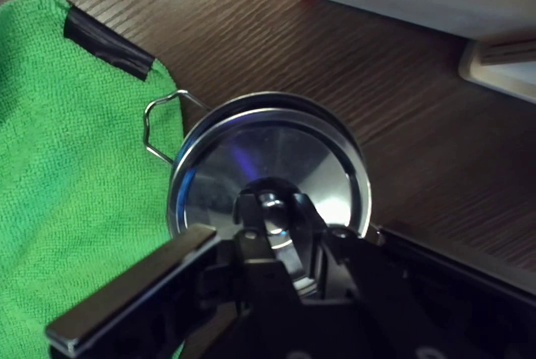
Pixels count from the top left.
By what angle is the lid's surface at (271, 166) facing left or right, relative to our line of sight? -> 7 deg right
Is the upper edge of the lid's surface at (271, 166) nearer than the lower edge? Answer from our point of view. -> yes
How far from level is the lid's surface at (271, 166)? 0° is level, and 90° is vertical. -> 7 deg
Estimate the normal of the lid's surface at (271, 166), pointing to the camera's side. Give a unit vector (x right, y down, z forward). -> x=0.10, y=0.34, z=-0.93
